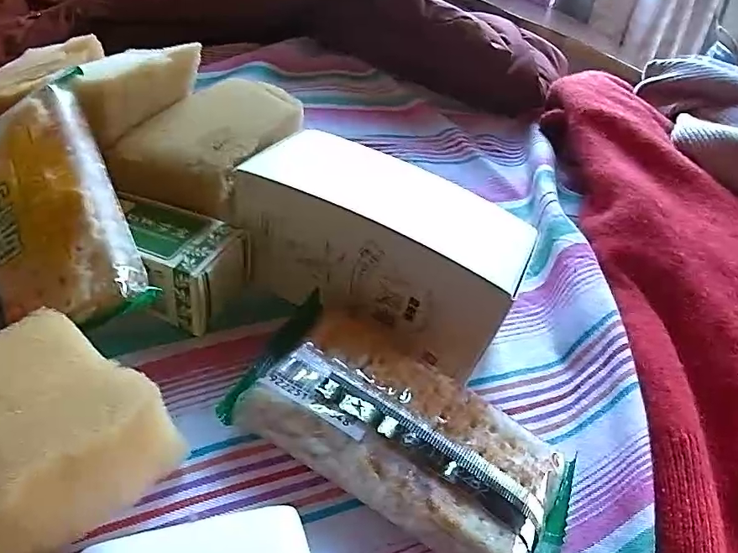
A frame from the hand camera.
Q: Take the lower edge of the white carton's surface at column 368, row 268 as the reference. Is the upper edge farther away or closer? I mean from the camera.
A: closer
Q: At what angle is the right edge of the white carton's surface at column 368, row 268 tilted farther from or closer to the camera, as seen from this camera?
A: 27 degrees closer
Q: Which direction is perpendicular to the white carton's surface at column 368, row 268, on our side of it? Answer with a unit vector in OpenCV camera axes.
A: x=-0.42, y=0.44, z=-0.79
